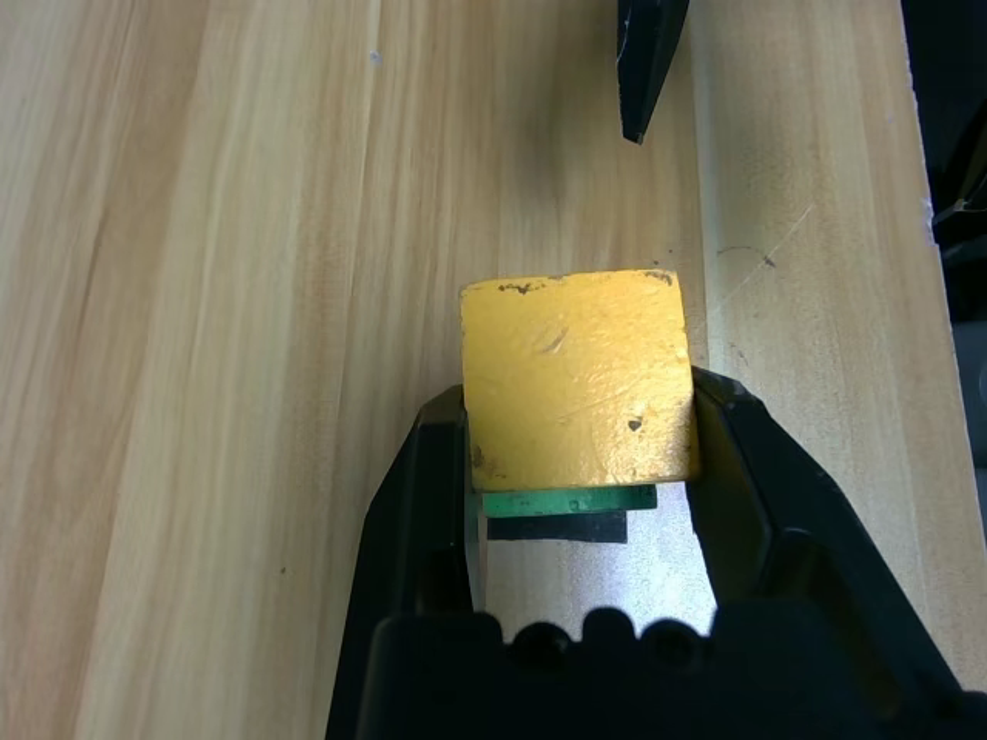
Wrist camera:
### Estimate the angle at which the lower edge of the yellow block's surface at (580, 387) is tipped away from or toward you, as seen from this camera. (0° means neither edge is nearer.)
9° toward

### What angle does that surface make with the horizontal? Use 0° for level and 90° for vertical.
4°

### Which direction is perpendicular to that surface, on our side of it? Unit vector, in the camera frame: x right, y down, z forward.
x=-0.09, y=-0.18, z=-0.98

